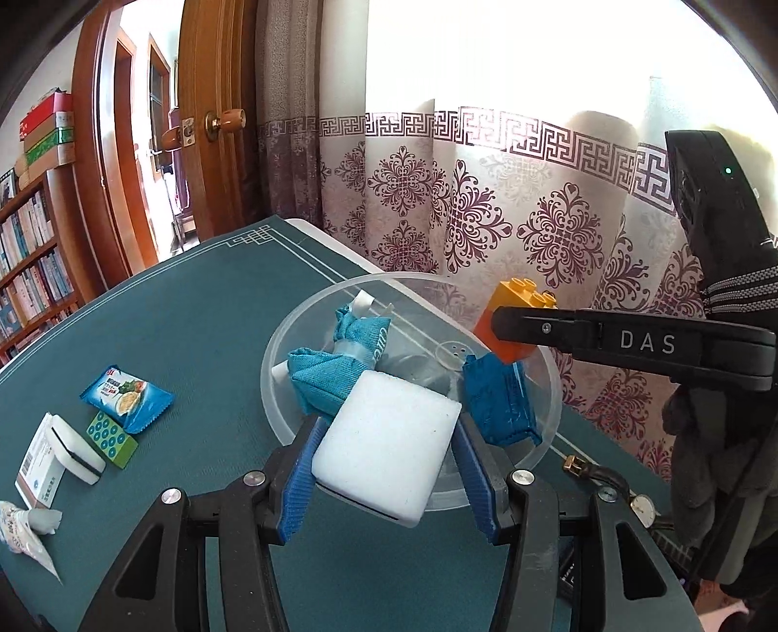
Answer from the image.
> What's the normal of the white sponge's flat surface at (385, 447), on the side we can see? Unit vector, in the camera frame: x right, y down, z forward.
x=0.08, y=-0.74, z=-0.67
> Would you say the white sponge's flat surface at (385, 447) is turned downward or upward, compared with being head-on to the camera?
up
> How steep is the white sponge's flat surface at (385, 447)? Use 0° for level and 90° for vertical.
4°
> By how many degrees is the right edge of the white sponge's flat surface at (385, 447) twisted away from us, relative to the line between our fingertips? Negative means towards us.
4
